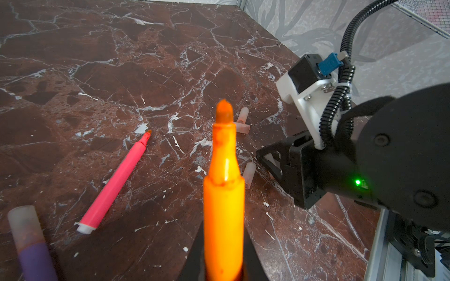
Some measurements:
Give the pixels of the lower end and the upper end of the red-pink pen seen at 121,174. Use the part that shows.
82,233 and 150,130

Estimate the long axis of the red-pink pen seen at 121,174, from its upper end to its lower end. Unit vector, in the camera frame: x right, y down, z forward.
(-0.22, 0.76, -0.61)

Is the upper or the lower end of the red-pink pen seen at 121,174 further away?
upper

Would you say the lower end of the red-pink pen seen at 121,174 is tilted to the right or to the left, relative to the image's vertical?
left

